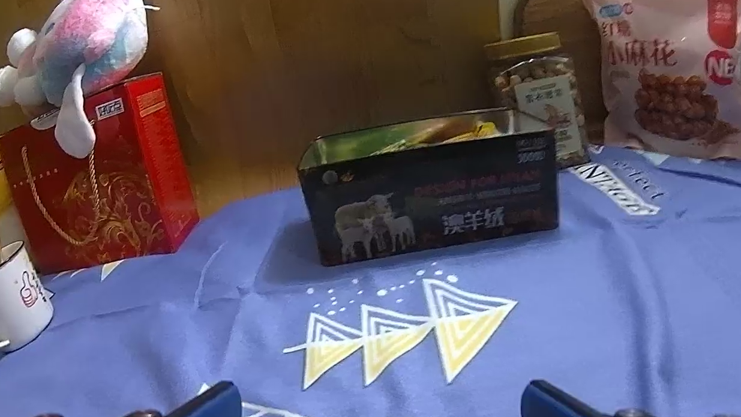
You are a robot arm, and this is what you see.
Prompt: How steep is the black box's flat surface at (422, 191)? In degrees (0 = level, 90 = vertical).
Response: 85°.

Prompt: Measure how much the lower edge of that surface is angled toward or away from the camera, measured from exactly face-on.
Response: Away from the camera by 18°.

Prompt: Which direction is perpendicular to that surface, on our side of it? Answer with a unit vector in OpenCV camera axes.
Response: (0.00, 0.34, -0.94)

